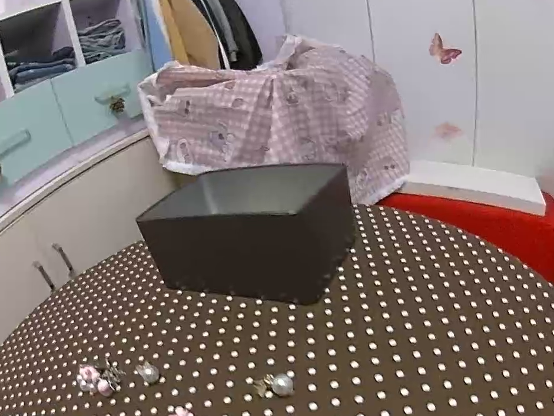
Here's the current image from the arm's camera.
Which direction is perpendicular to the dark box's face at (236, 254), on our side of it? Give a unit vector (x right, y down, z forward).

[-0.44, 0.43, -0.79]

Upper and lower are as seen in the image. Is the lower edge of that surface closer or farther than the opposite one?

Farther.

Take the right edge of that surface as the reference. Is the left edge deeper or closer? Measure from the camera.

Deeper.

